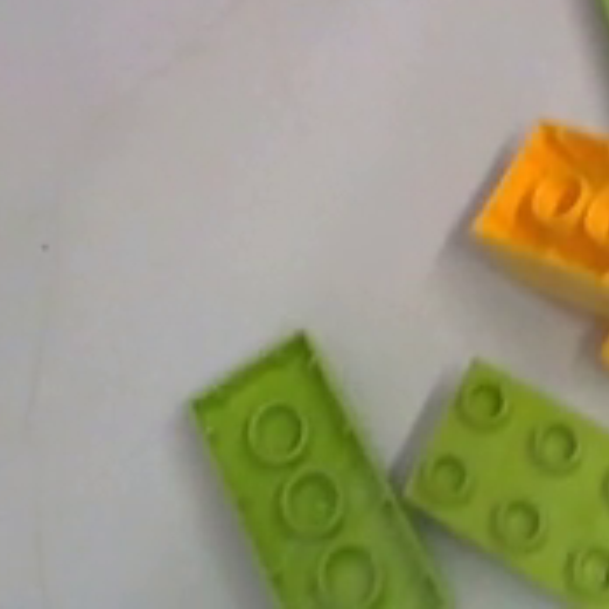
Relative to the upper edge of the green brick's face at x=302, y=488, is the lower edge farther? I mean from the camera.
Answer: No
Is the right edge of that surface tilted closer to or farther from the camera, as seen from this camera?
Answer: Closer
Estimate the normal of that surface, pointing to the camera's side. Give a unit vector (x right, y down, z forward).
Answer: x=-0.24, y=-0.30, z=-0.92
